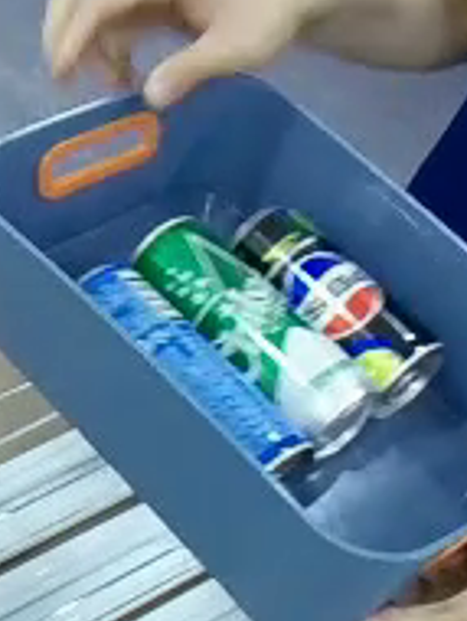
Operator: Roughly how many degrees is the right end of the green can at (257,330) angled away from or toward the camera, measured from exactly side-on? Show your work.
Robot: Ends: right (357,433); left (155,230)
Axis, left to right (right, down, forward): (0.62, 0.63, -0.47)
Result: toward the camera by 27°
